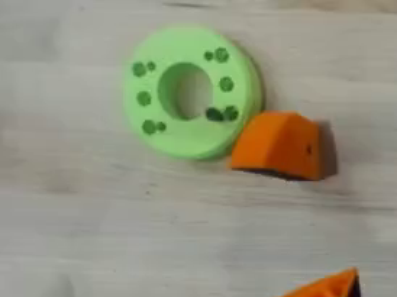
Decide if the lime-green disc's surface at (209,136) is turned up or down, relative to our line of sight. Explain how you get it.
Normal (right, down, forward): x=-0.51, y=-0.12, z=-0.85
Result: Up
